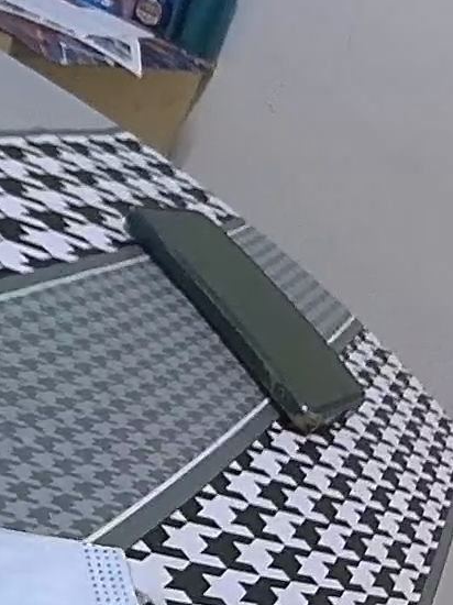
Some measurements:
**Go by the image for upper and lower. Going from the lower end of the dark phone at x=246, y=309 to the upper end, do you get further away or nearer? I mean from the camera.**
Further away

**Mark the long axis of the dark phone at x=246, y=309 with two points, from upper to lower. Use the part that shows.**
x=142, y=199 and x=340, y=426

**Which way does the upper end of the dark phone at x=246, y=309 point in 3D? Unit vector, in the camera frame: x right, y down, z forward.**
(-0.64, -0.66, 0.39)

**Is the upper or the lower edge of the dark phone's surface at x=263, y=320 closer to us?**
Lower

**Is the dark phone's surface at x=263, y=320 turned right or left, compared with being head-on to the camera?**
Right

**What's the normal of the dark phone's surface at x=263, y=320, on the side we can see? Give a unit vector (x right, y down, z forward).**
(0.52, -0.75, -0.41)

